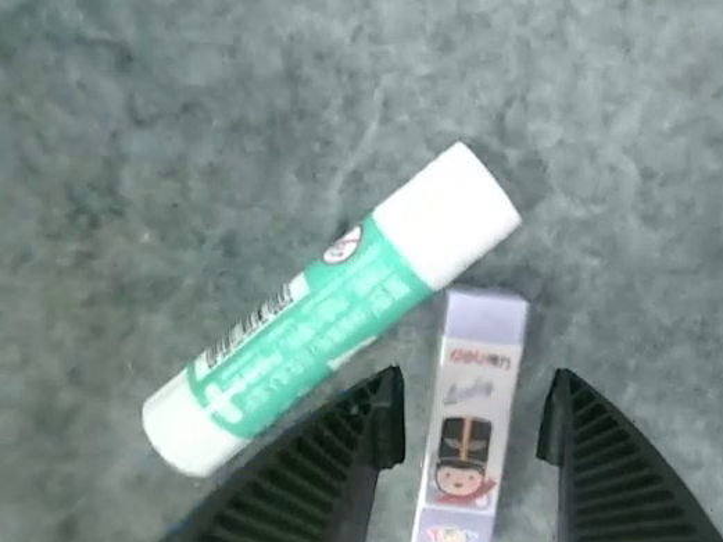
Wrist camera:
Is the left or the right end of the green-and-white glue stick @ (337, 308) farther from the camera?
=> The left end.
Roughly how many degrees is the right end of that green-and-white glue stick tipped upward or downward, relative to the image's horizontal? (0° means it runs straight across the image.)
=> 40° upward.
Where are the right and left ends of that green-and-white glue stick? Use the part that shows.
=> (494, 178) and (160, 454)
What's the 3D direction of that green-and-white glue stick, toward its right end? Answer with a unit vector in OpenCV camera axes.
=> x=0.76, y=-0.64, z=-0.12
